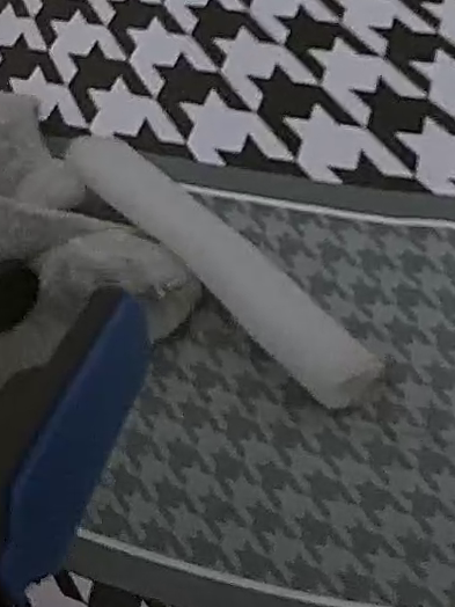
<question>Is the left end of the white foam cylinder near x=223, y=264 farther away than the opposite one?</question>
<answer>yes</answer>
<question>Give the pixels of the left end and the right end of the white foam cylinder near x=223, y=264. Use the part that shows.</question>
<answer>x=83, y=130 and x=370, y=390</answer>
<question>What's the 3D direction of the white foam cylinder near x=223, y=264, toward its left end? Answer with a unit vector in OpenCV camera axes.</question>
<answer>(-0.66, -0.61, 0.44)</answer>
